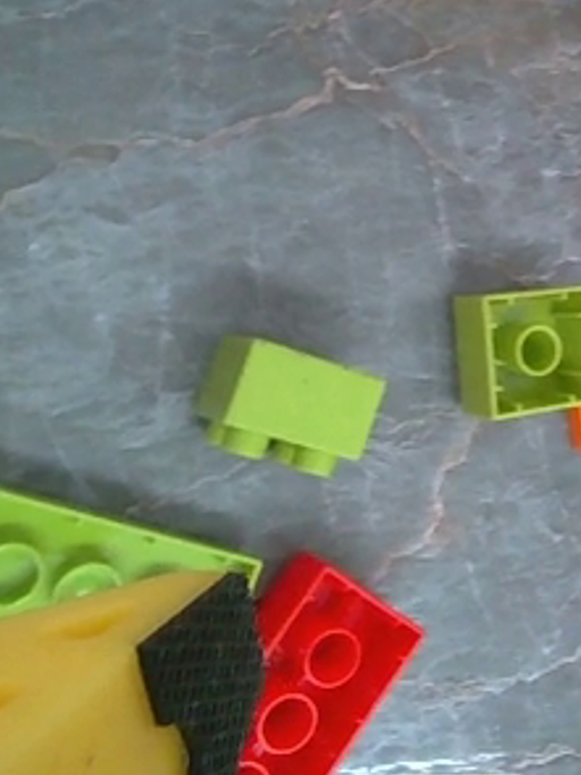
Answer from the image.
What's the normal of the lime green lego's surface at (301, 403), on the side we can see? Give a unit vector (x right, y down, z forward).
[0.27, 0.06, -0.96]
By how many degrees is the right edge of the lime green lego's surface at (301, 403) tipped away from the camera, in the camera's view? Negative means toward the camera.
17
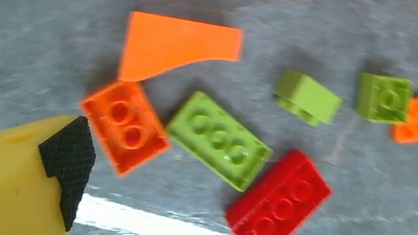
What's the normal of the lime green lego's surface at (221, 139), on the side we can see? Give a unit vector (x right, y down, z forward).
[0.20, 0.28, -0.94]
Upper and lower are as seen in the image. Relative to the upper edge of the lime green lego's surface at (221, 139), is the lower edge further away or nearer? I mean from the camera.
further away
